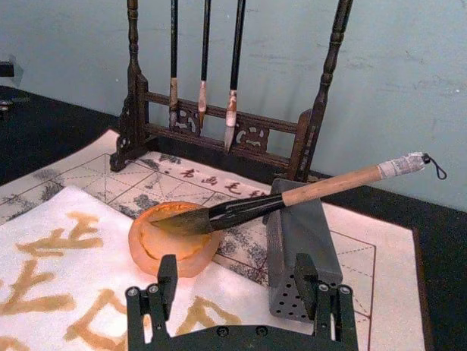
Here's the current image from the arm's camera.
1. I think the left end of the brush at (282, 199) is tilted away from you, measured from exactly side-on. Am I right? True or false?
True.
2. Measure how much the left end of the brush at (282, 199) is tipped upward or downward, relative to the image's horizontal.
16 degrees down.
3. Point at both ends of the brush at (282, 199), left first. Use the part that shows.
(154, 234) and (430, 158)
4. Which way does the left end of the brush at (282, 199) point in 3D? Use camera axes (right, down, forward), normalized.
[-0.90, 0.29, 0.33]
